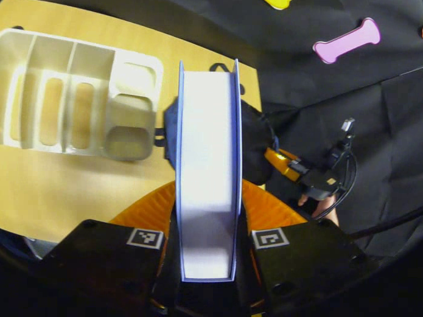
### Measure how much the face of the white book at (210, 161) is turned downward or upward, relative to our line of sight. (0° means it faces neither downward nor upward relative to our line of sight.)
5° down.

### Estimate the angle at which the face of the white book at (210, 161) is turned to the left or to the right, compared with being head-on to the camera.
1° right.

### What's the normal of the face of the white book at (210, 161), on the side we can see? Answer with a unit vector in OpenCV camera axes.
[0.02, 0.06, -1.00]

